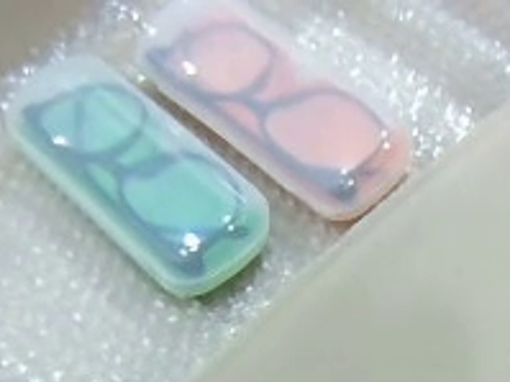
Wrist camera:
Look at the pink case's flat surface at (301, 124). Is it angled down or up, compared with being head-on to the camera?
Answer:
up
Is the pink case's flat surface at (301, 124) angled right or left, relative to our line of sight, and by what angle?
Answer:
2 degrees left
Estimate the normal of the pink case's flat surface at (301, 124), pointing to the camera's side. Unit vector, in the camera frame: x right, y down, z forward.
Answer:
x=-0.07, y=-0.56, z=-0.82
